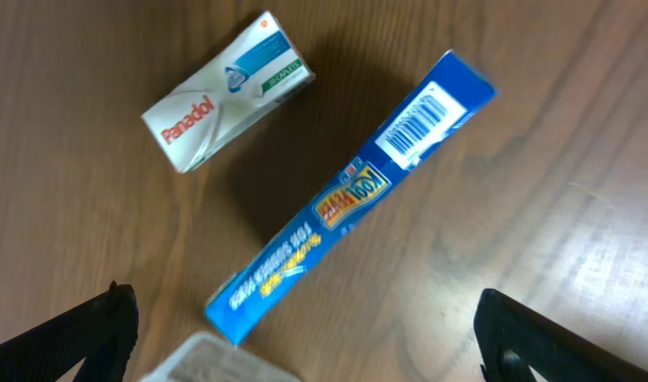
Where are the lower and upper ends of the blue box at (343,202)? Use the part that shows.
(217,328) and (474,70)
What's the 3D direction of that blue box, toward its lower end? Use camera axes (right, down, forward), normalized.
(-0.68, 0.71, 0.19)
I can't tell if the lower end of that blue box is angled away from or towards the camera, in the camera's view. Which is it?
away
